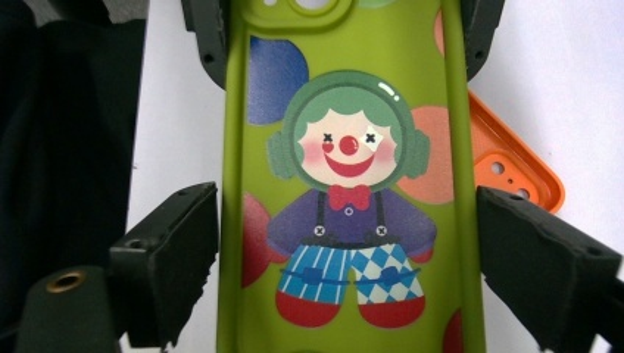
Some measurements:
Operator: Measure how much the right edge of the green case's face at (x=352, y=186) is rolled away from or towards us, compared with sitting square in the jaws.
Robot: 2 degrees towards us
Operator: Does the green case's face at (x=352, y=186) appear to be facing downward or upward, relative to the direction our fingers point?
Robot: upward
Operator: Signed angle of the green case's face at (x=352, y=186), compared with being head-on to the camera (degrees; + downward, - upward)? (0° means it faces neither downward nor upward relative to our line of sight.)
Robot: -6
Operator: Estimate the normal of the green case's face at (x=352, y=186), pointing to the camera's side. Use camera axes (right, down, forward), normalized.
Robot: (-0.03, -0.14, -0.99)
